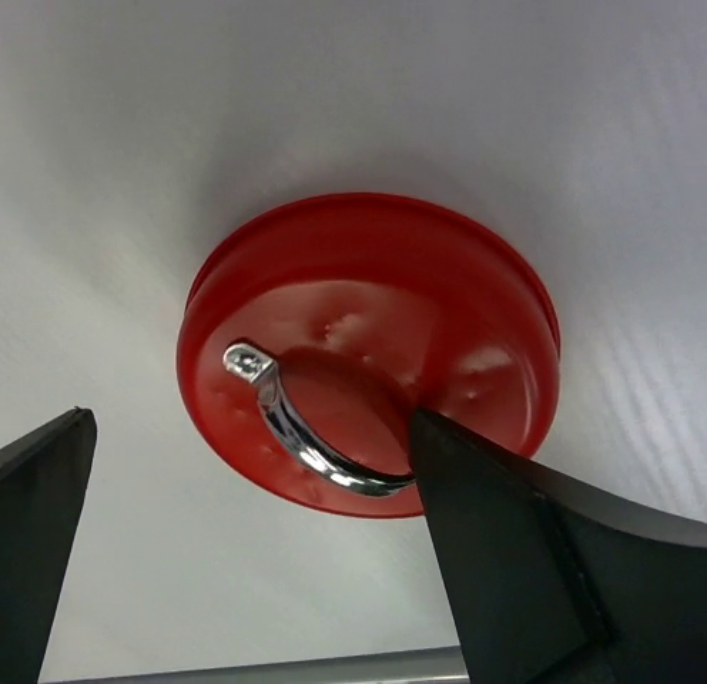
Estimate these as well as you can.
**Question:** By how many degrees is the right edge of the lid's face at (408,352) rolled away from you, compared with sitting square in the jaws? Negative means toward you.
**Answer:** -12

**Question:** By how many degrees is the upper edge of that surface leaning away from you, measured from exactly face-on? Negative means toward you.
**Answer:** -33

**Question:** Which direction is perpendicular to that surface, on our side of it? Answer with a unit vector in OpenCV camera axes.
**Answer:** (-0.06, 0.53, -0.85)

